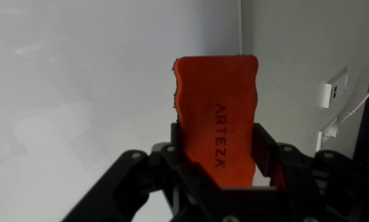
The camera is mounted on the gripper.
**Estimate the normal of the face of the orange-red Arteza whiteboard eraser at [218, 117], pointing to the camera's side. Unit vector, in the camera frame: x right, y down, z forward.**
x=0.09, y=0.16, z=-0.98

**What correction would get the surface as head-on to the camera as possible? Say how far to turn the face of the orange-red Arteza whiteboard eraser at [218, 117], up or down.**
turn it 11 degrees up

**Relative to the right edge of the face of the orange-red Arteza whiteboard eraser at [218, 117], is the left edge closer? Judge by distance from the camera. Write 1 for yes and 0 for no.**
1

